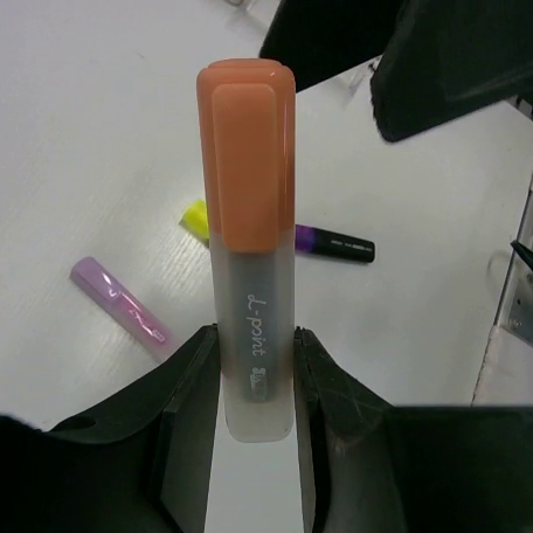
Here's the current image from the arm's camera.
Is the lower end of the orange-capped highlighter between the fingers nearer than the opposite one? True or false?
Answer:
False.
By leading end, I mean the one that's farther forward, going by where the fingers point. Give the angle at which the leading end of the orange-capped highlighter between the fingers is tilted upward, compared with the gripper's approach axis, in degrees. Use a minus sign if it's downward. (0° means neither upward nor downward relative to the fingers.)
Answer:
69
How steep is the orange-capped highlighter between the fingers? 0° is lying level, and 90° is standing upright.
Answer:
40°.
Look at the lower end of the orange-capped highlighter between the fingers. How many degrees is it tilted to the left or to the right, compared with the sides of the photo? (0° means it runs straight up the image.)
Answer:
2° to the right.
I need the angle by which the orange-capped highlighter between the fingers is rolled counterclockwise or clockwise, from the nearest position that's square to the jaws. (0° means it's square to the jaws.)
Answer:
0°.
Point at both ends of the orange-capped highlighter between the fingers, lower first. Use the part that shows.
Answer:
(259, 441) and (245, 59)
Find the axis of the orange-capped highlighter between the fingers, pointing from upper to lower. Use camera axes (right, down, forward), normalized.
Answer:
[0.02, 0.89, 0.45]
